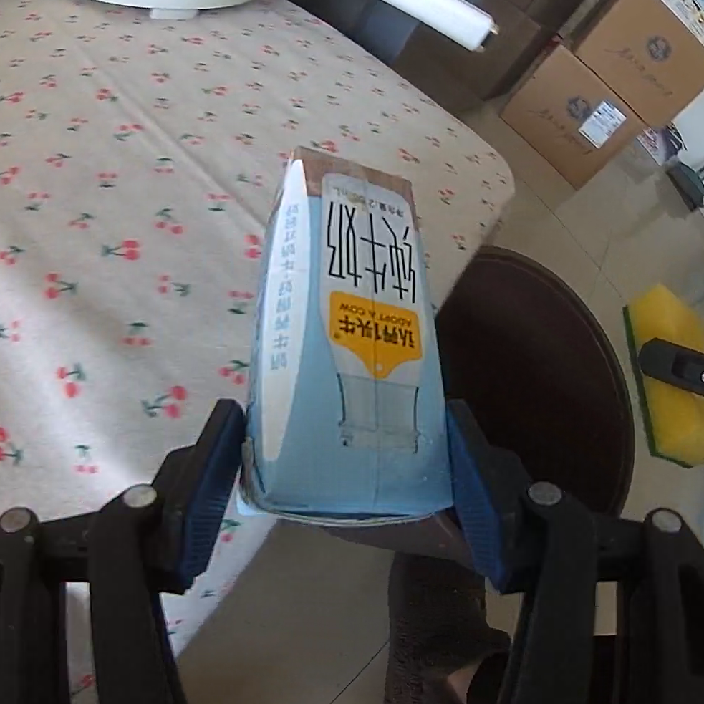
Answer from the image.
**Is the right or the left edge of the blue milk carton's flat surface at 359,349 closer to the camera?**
Left

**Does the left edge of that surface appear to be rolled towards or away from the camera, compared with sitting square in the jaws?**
Towards

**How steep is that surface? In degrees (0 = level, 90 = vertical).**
8°

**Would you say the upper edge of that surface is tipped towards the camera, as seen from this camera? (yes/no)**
No

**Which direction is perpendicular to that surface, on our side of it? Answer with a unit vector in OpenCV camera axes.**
[0.29, -0.37, -0.88]

